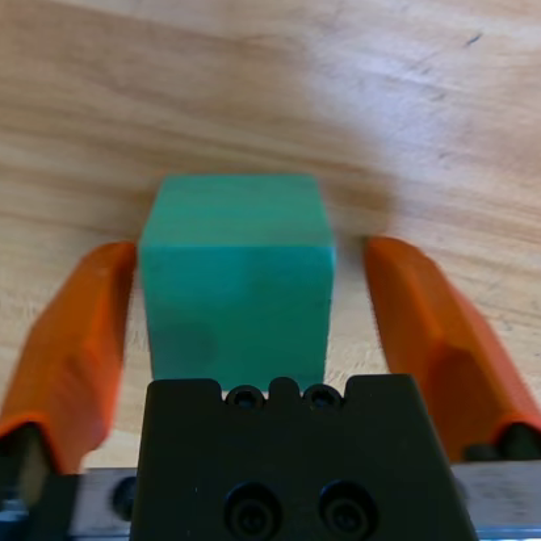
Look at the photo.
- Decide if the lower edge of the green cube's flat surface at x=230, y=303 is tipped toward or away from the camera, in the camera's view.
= Away from the camera.
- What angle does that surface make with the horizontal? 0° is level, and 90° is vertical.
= 1 degree.
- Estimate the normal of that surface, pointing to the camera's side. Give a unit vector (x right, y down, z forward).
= (0.05, 0.51, -0.86)
